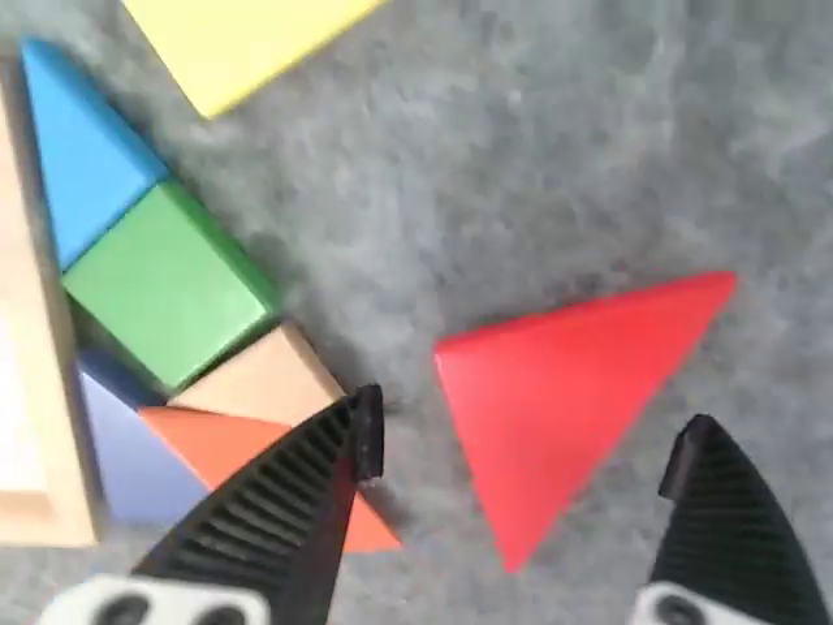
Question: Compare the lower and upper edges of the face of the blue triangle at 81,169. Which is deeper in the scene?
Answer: lower

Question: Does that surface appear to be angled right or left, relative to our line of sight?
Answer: left

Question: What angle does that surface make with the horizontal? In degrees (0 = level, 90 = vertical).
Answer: 3°

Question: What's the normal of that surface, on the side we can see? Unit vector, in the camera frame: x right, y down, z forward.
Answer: (-0.08, 0.36, -0.93)

